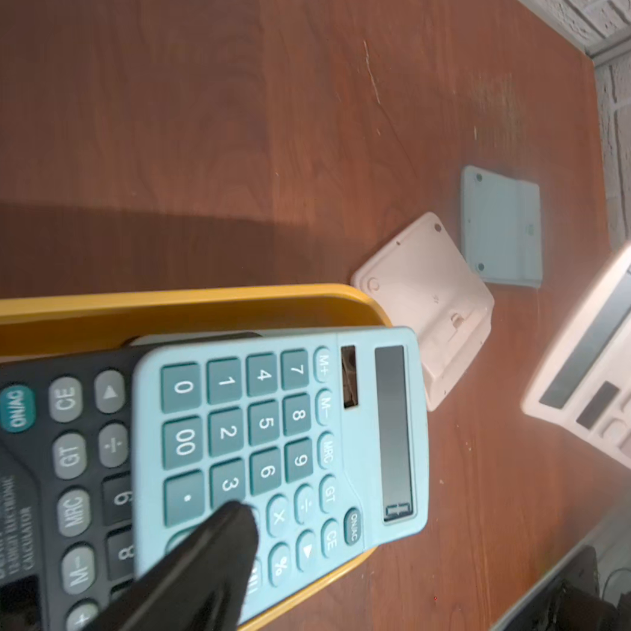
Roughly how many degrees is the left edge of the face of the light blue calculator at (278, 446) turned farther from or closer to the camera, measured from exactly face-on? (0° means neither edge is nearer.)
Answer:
24° closer
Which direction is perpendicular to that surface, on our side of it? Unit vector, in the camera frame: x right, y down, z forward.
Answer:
[0.46, -0.03, -0.89]
